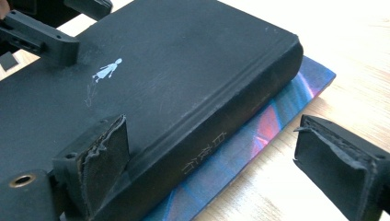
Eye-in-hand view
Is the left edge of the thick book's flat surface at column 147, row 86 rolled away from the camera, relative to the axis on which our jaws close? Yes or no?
Yes.
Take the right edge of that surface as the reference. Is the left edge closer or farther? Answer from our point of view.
Farther.
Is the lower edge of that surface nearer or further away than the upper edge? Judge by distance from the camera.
Nearer.
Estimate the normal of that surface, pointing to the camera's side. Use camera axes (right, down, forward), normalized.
x=-0.15, y=-0.51, z=-0.85
